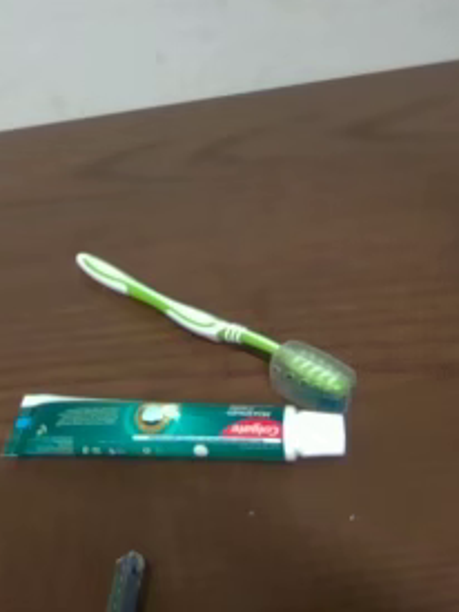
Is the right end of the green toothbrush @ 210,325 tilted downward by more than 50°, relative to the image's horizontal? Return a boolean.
False

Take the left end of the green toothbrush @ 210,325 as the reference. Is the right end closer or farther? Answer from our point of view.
Closer.

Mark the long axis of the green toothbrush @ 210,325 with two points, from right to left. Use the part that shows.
351,394 and 75,259

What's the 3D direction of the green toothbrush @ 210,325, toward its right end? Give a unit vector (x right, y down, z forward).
[0.72, 0.32, -0.62]

